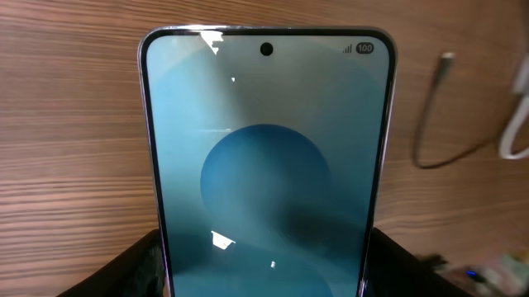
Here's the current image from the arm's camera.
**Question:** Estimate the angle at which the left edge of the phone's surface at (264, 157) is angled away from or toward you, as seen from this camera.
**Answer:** 2 degrees away from me

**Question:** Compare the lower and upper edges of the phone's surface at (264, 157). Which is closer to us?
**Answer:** The upper edge

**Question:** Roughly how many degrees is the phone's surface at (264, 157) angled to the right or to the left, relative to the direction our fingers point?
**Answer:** 1 degree to the left

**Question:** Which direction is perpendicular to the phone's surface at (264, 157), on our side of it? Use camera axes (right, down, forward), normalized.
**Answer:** [-0.03, 0.28, -0.96]

